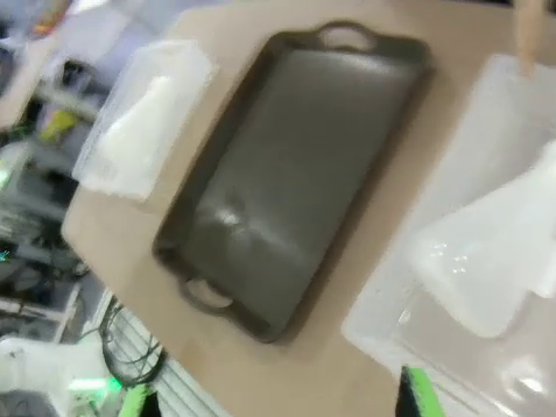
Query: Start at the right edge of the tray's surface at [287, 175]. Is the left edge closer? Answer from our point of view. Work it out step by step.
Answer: Normal (right, down, forward): [-0.59, -0.35, -0.73]
Result: No.
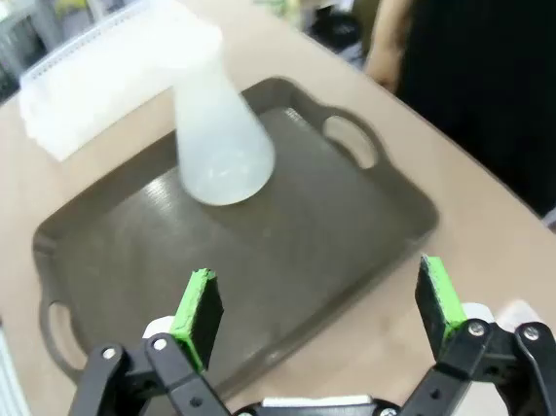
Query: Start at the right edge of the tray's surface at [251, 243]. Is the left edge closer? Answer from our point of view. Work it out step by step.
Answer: Normal (right, down, forward): [-0.12, -0.49, -0.86]
Result: No.
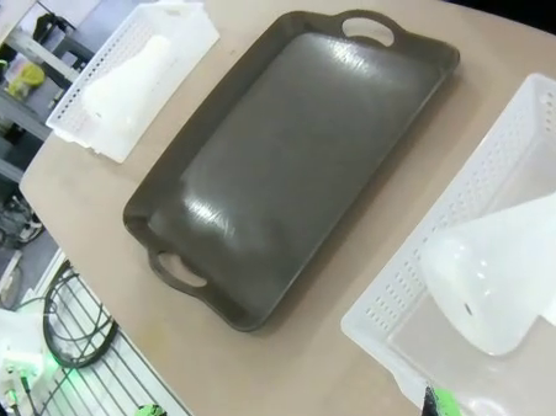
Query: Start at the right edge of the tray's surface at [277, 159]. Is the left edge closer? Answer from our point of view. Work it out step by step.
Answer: Normal (right, down, forward): [-0.45, -0.44, -0.78]
Result: No.
